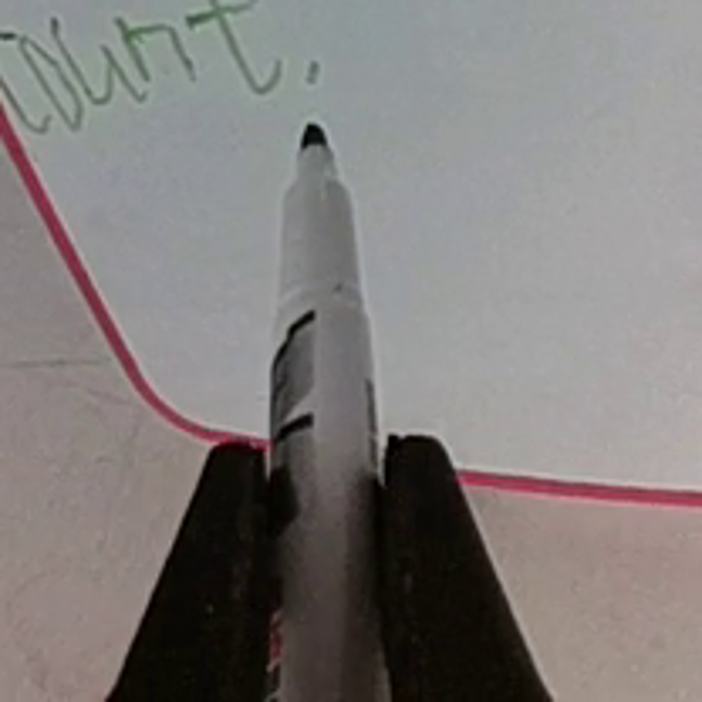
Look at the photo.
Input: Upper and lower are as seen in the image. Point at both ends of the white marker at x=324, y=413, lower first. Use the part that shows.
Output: x=324, y=700 and x=323, y=126
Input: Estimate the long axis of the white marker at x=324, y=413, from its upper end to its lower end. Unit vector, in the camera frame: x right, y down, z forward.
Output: (0.02, 0.65, -0.76)
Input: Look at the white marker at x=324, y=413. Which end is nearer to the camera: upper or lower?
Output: lower
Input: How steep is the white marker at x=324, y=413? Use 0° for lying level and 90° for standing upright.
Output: 21°
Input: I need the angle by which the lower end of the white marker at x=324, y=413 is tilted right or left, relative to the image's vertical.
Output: 0°
